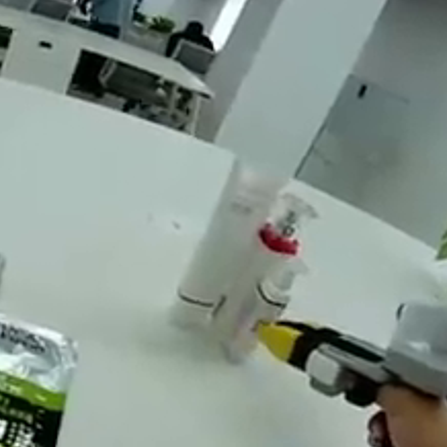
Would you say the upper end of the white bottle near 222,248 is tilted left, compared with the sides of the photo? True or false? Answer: False
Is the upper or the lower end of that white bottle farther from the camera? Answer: Lower
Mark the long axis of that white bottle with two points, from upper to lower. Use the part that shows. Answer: 262,169 and 180,327
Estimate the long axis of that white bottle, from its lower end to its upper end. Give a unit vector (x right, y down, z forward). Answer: (0.43, -0.85, -0.31)
